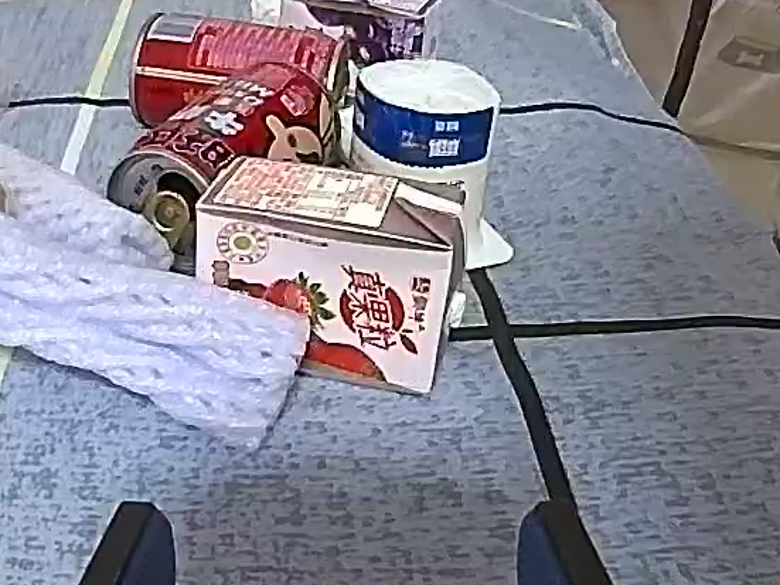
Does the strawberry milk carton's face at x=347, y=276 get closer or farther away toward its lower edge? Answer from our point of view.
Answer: Farther away
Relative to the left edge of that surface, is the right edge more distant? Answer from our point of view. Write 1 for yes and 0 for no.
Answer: 0
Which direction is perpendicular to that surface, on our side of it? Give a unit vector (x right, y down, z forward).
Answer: (-0.18, 0.49, -0.85)
